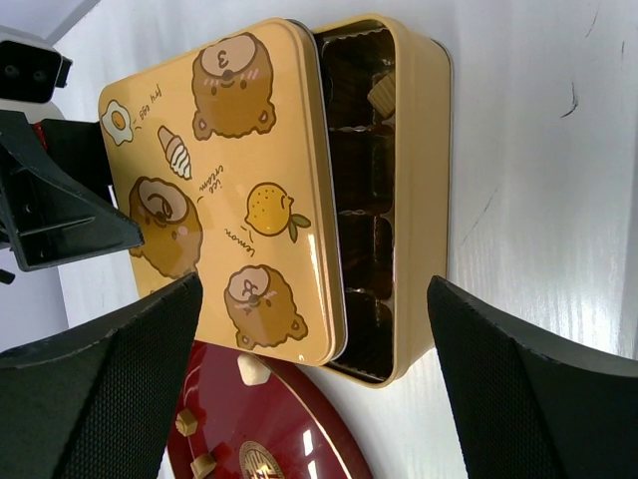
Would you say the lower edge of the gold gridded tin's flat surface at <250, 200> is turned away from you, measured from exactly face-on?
Yes
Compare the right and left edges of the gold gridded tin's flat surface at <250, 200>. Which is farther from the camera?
The left edge
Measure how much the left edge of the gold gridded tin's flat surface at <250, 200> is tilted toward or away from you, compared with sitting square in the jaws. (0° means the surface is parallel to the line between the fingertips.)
33 degrees away from me
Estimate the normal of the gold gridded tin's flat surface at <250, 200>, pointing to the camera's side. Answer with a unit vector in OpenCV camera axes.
[-0.55, 0.23, -0.80]
